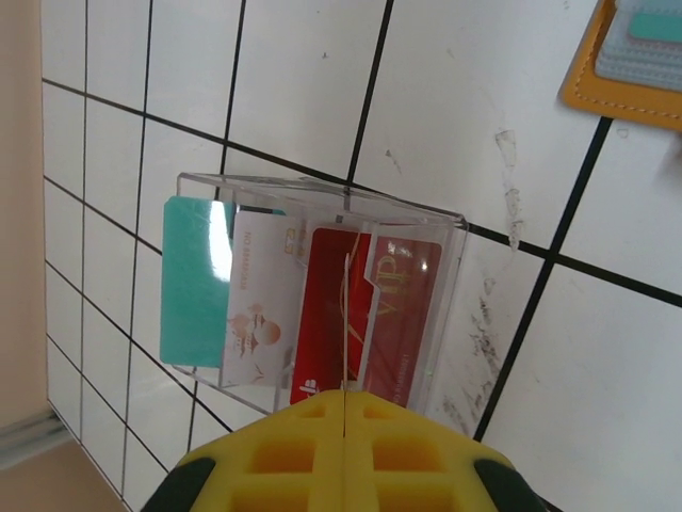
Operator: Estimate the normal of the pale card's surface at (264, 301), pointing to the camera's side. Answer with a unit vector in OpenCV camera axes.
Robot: x=-0.02, y=0.27, z=-0.96
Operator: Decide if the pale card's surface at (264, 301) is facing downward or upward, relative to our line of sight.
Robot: downward
